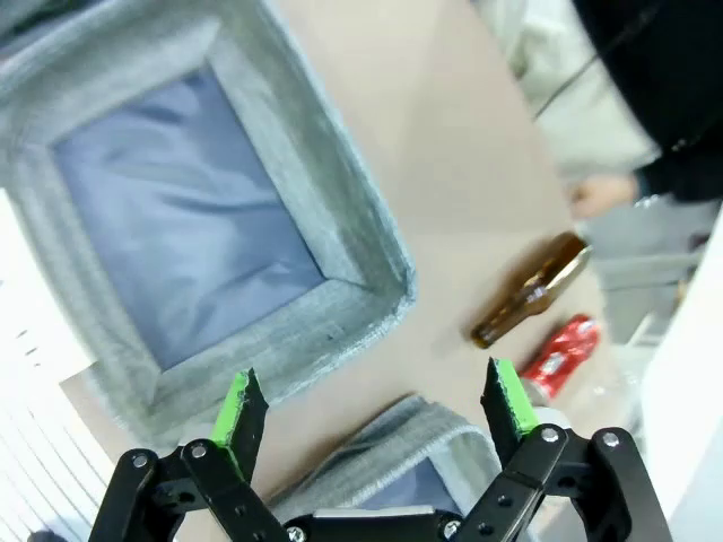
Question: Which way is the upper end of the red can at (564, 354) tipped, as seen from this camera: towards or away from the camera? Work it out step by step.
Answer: Ends: upper (594, 319); lower (533, 388)
Axis, lower to upper (right, down, forward): (0.78, -0.55, 0.30)
Result: Away from the camera.

